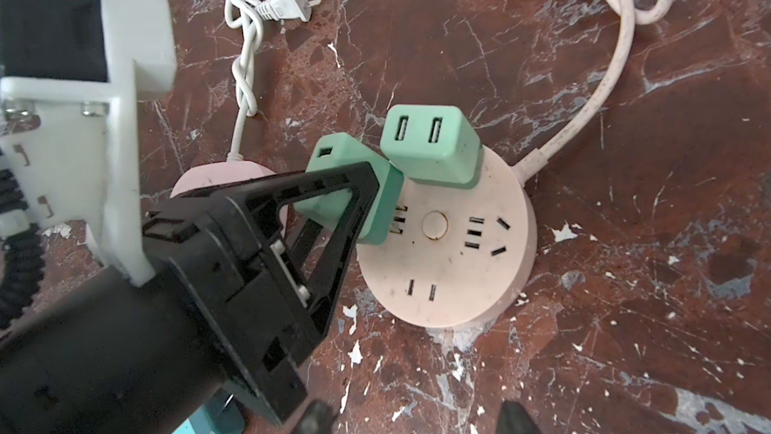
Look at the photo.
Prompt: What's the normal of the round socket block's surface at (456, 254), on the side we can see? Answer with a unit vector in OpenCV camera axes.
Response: x=-0.44, y=-0.21, z=-0.87

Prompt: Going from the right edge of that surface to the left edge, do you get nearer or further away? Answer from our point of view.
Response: further away

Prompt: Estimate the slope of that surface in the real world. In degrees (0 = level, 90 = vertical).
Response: 2°

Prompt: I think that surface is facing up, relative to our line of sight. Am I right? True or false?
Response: true

